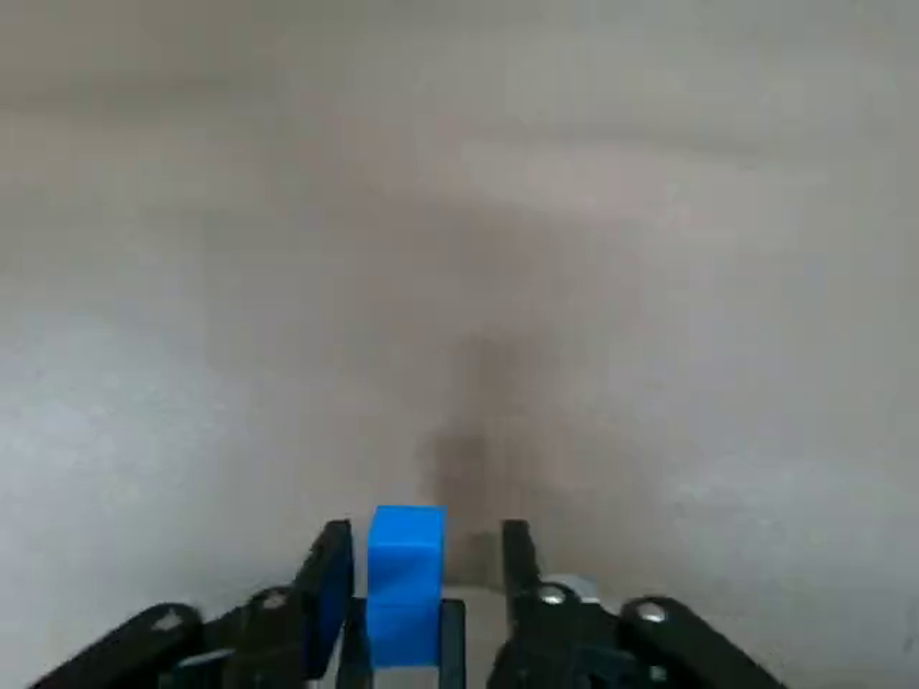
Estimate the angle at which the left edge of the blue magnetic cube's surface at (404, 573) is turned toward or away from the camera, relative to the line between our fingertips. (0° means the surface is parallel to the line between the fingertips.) 1 degree toward the camera
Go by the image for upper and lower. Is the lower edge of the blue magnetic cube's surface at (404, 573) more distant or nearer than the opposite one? more distant
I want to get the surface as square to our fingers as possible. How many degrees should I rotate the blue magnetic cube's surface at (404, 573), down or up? turn it 6 degrees up
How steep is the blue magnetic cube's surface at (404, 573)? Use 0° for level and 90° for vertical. 5 degrees
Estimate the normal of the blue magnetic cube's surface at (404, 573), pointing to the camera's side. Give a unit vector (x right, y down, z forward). [0.00, 0.21, -0.98]
